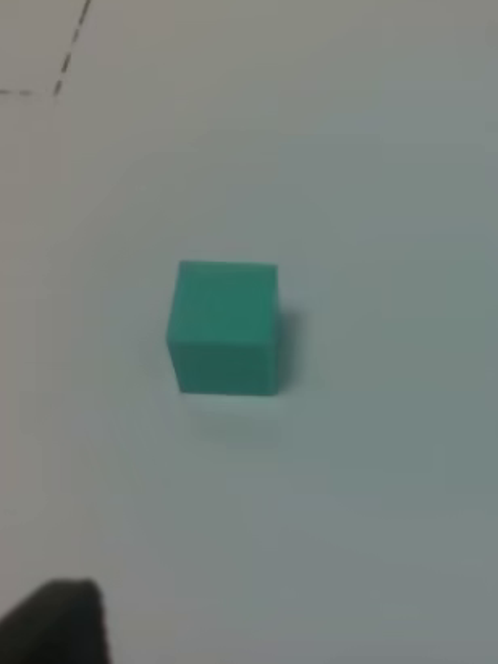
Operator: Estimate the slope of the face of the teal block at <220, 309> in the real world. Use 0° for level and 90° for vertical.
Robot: 4°
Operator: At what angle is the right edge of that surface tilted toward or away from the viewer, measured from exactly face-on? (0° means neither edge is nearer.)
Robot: toward by 6°
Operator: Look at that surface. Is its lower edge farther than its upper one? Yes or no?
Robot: no
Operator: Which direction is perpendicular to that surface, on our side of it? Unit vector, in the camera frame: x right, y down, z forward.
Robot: x=-0.07, y=-0.56, z=-0.83
